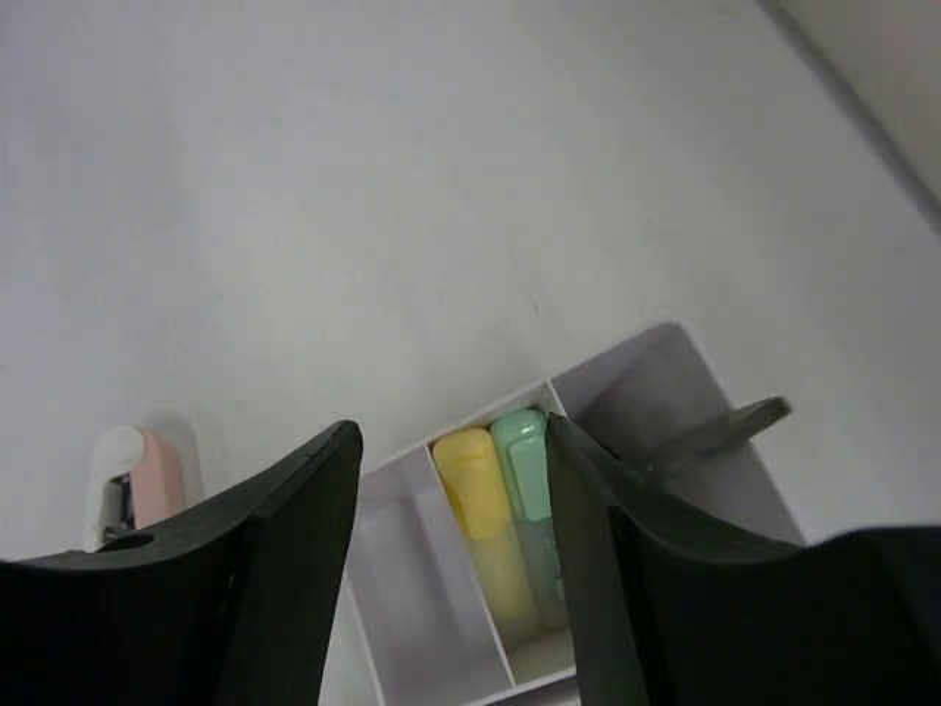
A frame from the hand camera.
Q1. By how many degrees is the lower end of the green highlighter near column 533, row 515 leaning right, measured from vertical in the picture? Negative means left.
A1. 11

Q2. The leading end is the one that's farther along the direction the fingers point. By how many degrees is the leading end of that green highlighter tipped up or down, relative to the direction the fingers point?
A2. up by 66 degrees

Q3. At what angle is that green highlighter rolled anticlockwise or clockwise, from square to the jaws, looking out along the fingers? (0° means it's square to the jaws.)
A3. anticlockwise by 11 degrees

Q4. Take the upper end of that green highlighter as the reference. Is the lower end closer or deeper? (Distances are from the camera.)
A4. deeper

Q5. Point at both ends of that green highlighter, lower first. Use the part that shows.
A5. column 555, row 628 and column 513, row 411

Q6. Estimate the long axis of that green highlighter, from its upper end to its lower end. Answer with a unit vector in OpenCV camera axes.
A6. [0.19, 0.88, 0.43]

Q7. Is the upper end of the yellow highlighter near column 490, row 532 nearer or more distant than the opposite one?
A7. nearer

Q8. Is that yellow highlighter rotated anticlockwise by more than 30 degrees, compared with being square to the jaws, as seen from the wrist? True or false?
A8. false

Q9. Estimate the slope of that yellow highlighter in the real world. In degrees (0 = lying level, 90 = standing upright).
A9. 44 degrees

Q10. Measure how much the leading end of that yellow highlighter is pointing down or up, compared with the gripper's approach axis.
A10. up by 64 degrees

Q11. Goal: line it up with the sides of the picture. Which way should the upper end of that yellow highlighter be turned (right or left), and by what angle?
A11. turn it right by 17 degrees

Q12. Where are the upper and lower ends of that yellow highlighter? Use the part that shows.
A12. column 459, row 432 and column 523, row 642

